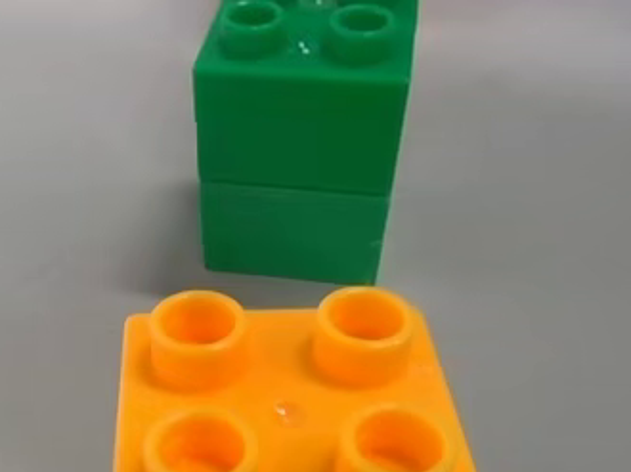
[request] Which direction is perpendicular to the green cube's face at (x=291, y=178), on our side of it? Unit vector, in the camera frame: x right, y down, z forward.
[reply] (-0.14, 0.63, -0.77)
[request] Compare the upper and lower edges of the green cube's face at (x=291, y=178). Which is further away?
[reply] The lower edge
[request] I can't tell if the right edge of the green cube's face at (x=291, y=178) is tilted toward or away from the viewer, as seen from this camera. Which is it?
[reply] Toward the viewer
